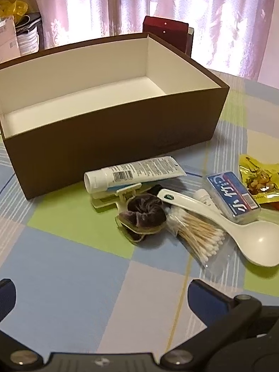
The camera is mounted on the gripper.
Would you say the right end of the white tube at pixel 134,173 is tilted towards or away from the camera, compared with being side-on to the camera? Away from the camera
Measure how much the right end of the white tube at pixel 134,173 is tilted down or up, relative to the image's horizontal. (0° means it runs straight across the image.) 11° up
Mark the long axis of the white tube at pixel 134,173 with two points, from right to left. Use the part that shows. 183,164 and 84,183
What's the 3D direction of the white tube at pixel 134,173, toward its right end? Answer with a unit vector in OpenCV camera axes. x=0.86, y=-0.19, z=0.48
